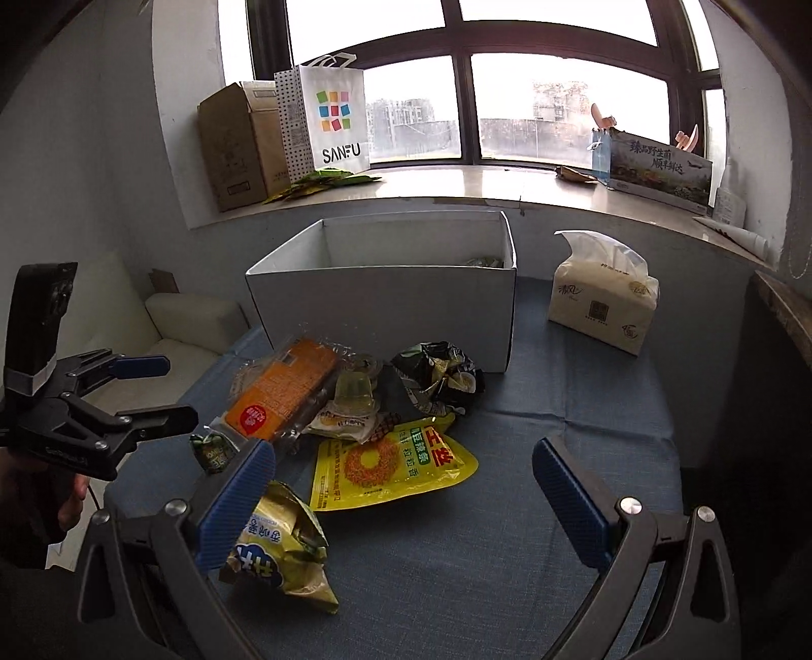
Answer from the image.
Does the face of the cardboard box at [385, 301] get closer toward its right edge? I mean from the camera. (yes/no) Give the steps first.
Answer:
Normal (right, down, forward): x=-0.22, y=0.57, z=-0.79
Result: Yes.
